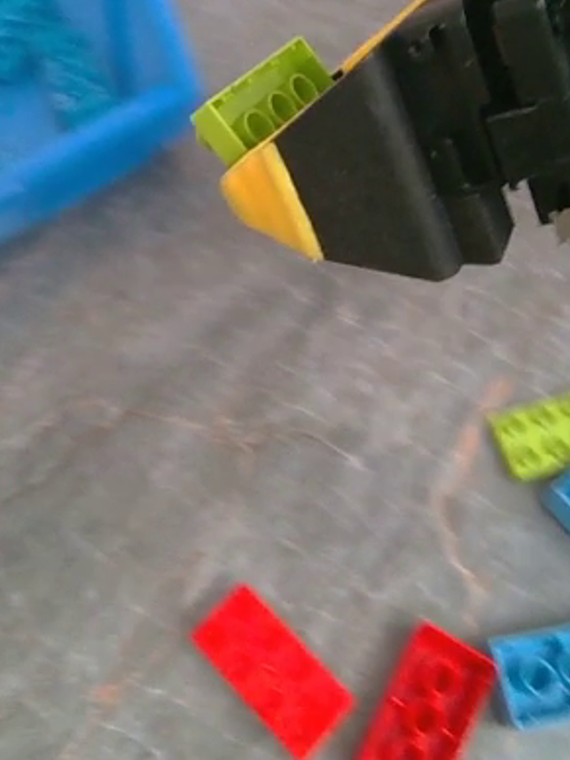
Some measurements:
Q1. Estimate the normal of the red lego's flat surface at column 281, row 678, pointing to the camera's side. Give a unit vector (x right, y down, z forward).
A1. (0.05, -0.39, -0.92)

